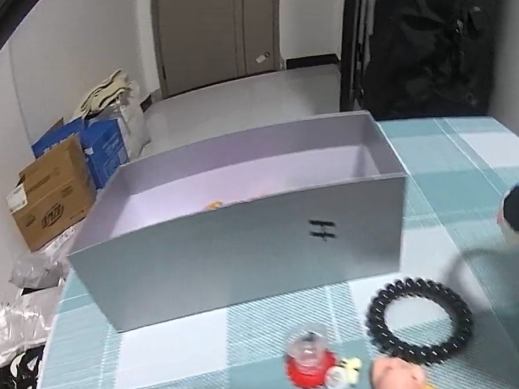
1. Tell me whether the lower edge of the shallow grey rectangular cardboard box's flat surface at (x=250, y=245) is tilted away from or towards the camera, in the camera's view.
Away
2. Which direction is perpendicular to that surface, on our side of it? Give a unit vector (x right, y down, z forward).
[-0.01, 0.51, -0.86]
